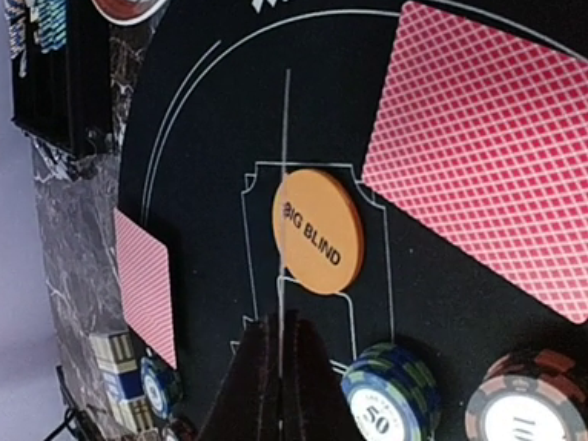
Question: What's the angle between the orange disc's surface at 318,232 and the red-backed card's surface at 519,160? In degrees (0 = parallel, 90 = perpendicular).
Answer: 0 degrees.

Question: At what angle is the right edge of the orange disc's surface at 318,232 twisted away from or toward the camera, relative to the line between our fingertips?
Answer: Toward by 52 degrees.

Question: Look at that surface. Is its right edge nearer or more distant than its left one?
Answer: Nearer.

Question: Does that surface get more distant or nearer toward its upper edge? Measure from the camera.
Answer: Nearer.

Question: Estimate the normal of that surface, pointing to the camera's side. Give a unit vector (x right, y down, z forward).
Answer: (-0.78, 0.21, -0.60)

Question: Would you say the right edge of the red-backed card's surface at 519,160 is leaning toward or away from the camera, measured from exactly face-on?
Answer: Toward.

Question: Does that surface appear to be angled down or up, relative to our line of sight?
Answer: Down.

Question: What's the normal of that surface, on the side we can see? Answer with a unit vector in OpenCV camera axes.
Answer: (-0.78, 0.20, -0.60)

